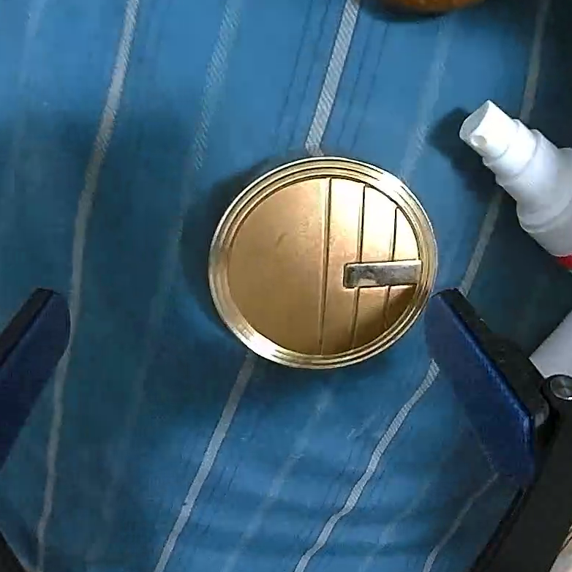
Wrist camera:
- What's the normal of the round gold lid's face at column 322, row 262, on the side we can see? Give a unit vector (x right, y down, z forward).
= x=0.05, y=0.36, z=-0.93
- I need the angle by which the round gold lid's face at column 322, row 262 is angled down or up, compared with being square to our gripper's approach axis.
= up by 10 deg
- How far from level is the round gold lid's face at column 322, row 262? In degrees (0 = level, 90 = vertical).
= 2 deg
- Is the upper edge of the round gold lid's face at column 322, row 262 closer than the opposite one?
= yes
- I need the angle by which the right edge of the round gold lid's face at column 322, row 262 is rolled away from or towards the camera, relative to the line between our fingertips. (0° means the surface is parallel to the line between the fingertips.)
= towards by 3 deg
